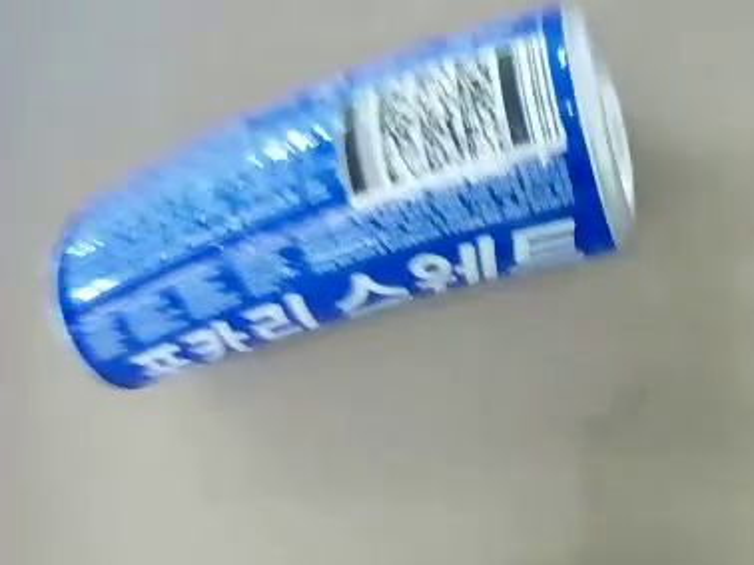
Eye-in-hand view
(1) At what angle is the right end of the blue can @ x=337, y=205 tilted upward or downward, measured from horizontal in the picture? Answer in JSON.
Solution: {"direction": "up", "degrees": 20}
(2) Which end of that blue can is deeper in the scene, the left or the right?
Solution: The left end
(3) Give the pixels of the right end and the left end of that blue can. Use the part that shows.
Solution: x=625, y=127 and x=64, y=326
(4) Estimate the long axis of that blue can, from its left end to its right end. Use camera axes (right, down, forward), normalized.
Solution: (0.88, -0.24, -0.42)
